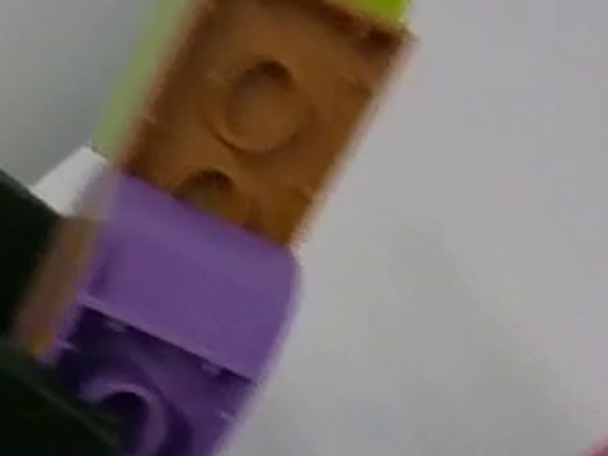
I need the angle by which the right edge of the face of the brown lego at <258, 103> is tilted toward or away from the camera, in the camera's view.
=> away by 16 degrees
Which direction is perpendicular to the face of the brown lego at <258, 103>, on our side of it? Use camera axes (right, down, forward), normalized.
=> (0.31, 0.18, -0.93)
